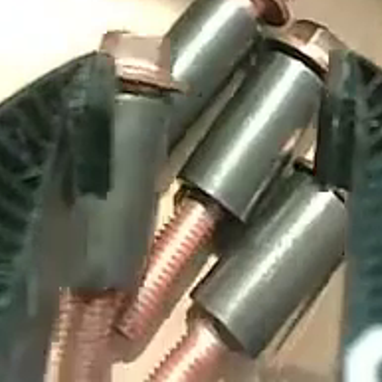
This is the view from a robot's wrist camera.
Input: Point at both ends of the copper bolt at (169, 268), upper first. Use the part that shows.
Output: (206, 197) and (130, 344)
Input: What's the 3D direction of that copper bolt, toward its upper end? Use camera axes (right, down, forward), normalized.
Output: [0.48, -0.87, 0.06]
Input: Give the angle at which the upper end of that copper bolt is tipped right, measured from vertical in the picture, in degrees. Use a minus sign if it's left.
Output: 27
